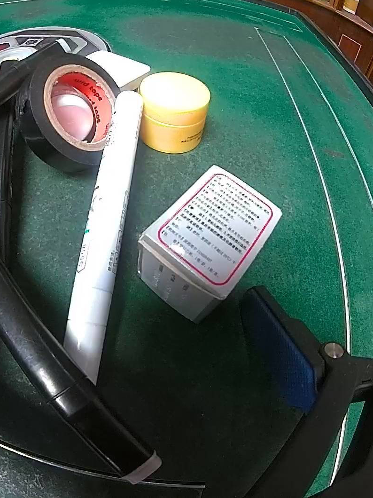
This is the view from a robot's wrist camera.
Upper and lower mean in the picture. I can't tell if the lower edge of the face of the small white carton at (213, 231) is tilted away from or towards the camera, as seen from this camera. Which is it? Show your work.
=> Normal (right, down, forward): x=0.20, y=-0.45, z=-0.87
Result: towards
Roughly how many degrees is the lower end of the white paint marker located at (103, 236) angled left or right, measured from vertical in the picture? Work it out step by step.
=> Ends: lower (75, 380); upper (133, 91)
Result: left by 11 degrees
